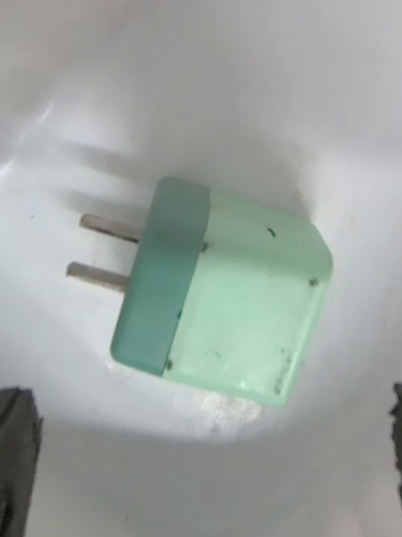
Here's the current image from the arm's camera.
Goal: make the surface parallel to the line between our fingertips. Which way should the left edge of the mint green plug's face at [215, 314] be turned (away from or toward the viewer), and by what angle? Turn it 2 deg away from the viewer.
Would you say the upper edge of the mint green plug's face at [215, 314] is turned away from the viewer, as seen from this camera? Nope.
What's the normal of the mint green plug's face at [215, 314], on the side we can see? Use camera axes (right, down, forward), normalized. [0.01, 0.41, -0.91]
